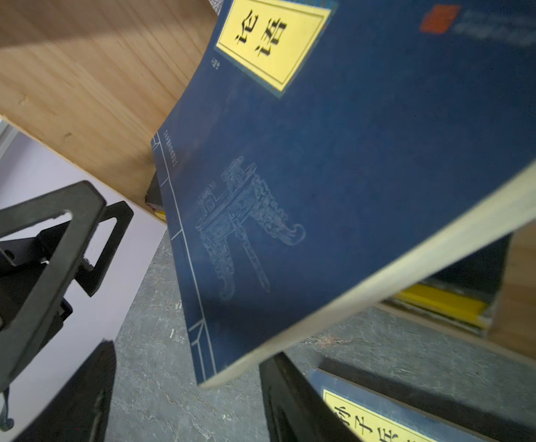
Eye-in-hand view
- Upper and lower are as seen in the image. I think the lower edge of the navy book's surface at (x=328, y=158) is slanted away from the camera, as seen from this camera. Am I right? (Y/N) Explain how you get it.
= Normal (right, down, forward): (-0.65, -0.23, -0.72)
Result: N
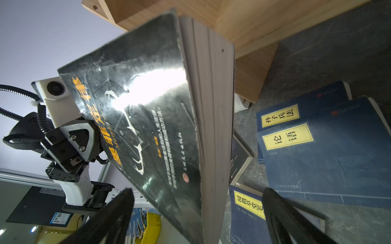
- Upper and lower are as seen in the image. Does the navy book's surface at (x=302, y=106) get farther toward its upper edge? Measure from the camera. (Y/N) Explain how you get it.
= Normal (right, down, forward): (-0.90, -0.20, -0.38)
Result: Y
